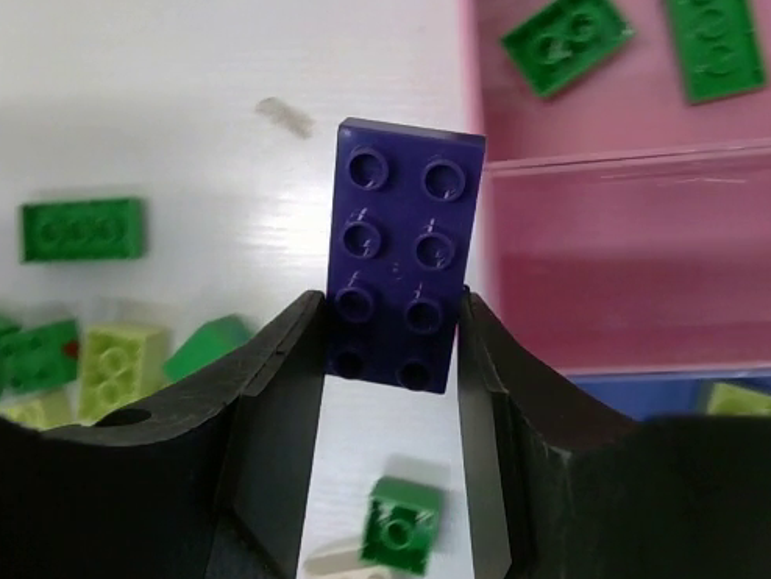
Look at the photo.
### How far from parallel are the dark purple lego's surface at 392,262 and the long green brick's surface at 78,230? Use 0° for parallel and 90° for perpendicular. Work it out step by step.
Normal (right, down, forward): [-0.16, 0.41, -0.90]
Other normal: [-0.17, 0.11, -0.98]
Result: 18 degrees

